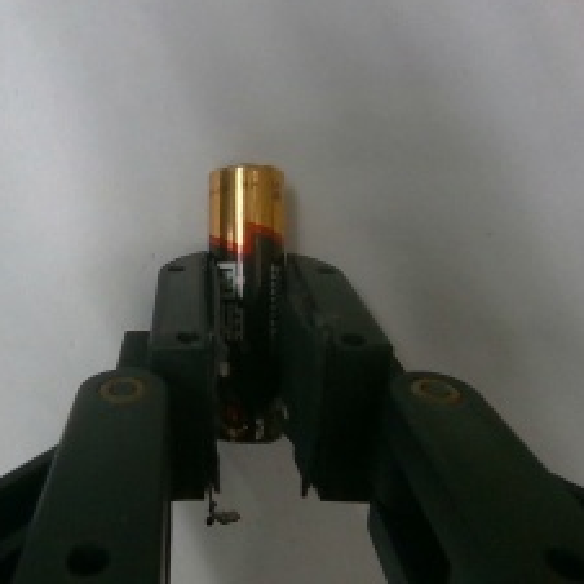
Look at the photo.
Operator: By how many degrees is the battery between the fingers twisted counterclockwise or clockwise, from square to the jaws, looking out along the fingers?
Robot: 1 degree counterclockwise
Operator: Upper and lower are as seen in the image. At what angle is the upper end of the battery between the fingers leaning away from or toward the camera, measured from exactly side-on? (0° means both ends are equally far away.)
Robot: 1 degree away from the camera
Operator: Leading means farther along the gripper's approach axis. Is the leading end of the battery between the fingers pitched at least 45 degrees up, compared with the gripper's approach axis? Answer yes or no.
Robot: yes
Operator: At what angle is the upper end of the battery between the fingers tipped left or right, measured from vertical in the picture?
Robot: 1 degree left
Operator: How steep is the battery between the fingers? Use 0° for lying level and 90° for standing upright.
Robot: 2 degrees
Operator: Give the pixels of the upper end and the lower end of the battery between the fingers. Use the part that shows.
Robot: [245, 165] and [252, 440]
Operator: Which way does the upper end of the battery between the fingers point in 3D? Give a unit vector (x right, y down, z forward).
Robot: (-0.03, -1.00, 0.04)
